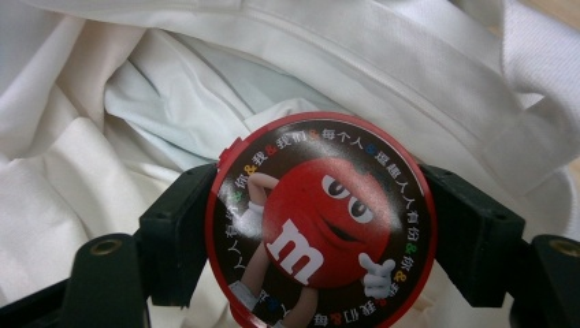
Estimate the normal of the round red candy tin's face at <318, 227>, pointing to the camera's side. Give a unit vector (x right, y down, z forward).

x=0.01, y=-0.04, z=-1.00

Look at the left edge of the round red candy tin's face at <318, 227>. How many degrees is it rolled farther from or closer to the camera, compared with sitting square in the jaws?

0°

